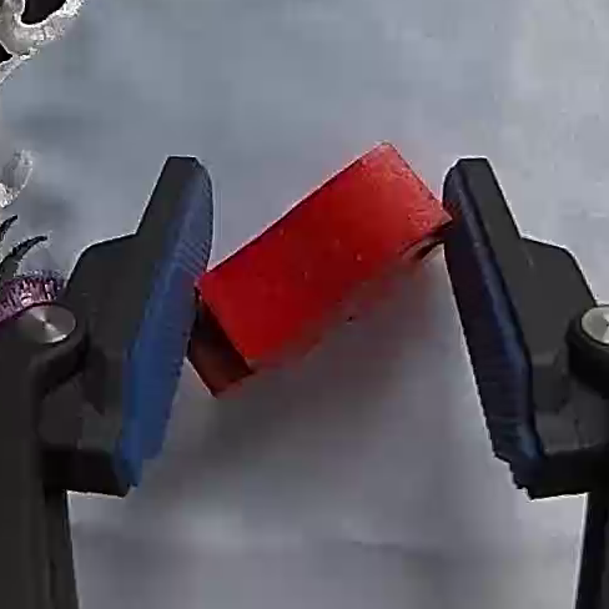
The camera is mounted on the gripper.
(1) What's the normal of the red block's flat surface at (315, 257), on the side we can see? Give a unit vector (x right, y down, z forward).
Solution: x=-0.09, y=0.07, z=-0.99
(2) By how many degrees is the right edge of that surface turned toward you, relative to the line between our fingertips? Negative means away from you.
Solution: 4
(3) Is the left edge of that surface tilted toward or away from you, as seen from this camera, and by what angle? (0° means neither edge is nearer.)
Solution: Away from me by 5 degrees.
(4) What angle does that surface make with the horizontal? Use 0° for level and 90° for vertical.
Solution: 9 degrees.
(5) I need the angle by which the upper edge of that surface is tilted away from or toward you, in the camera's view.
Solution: 0 degrees.
